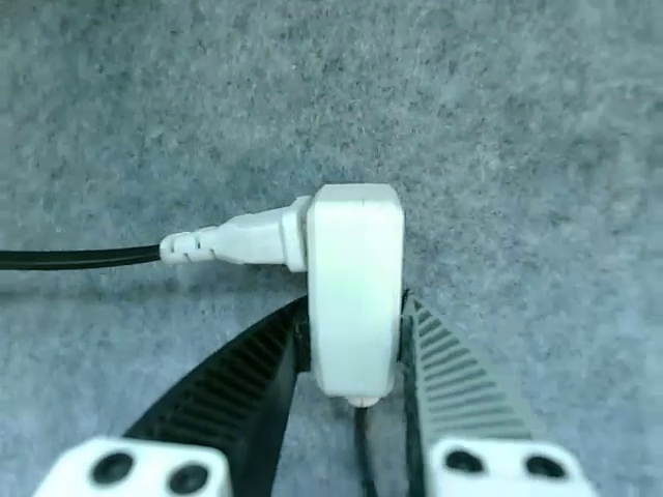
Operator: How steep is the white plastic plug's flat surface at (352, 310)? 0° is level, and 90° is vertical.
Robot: 10°
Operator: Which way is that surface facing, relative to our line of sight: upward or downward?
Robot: Down
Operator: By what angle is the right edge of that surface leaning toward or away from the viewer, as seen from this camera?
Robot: Toward by 8°
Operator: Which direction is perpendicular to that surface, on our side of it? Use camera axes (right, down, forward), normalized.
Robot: (-0.18, 0.25, -0.95)
